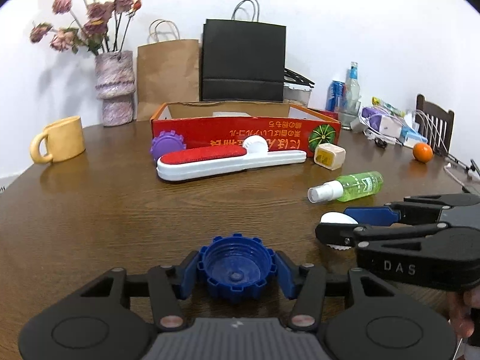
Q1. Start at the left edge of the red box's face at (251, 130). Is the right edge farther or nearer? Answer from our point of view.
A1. farther

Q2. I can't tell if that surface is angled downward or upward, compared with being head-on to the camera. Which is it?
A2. down

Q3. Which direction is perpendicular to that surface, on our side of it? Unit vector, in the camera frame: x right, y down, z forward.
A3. x=0.24, y=0.46, z=-0.86

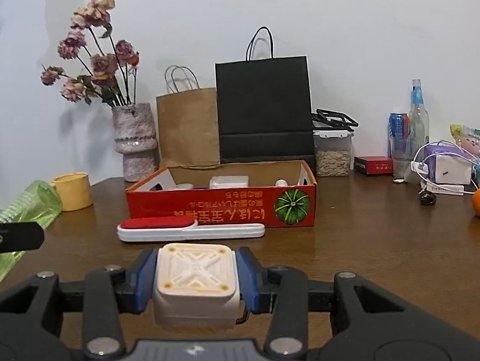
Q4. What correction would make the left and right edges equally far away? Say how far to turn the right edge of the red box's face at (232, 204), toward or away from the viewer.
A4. turn it 8° away from the viewer

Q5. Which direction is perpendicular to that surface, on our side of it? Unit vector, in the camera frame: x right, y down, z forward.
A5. x=-0.10, y=0.27, z=-0.96

